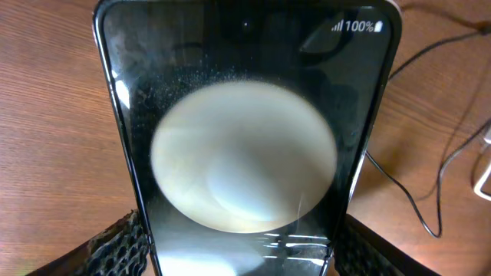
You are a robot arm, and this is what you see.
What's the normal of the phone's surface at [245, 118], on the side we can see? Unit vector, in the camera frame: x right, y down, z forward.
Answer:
x=0.01, y=0.48, z=-0.88
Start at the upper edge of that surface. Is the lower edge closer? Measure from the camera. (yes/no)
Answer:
No
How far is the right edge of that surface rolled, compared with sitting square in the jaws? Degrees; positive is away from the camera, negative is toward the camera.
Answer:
1
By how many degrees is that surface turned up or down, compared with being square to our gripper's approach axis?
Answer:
2 degrees down
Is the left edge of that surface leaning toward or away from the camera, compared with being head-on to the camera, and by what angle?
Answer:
0 degrees
